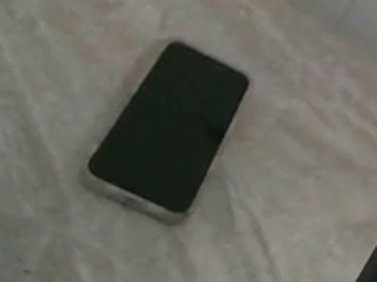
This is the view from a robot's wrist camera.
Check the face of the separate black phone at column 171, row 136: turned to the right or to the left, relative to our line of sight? Right
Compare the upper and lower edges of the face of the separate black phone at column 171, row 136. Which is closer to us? Lower
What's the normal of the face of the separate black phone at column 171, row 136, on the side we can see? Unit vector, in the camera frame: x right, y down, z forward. (0.30, -0.60, -0.74)
